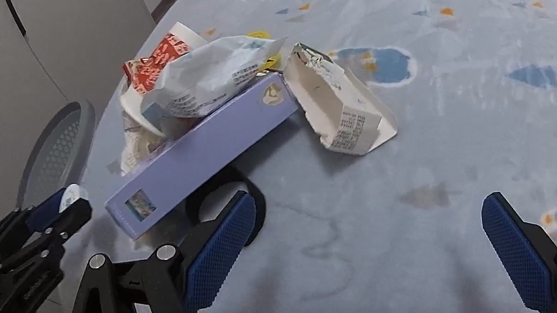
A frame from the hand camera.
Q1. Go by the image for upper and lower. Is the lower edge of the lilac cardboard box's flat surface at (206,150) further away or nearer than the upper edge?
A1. further away

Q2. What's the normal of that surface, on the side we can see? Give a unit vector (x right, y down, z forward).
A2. [0.38, 0.16, -0.91]

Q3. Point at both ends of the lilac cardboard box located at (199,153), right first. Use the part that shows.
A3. (289,89) and (116,222)

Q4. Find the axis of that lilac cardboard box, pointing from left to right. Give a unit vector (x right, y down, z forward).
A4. [0.77, -0.60, 0.22]

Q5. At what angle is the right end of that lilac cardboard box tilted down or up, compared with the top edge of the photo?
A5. 38° up

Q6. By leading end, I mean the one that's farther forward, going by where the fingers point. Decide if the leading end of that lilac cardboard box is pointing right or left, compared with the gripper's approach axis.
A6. right

